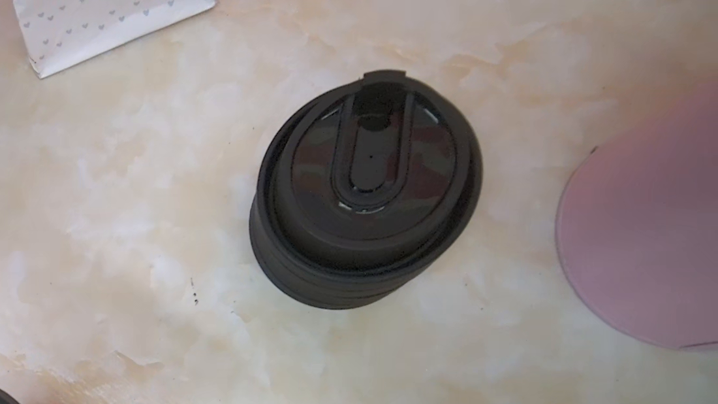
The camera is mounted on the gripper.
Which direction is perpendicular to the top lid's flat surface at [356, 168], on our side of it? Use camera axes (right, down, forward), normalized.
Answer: [0.15, -0.38, -0.91]
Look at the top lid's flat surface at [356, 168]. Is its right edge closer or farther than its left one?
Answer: Farther
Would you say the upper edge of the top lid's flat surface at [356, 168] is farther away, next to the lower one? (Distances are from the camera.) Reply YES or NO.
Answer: YES
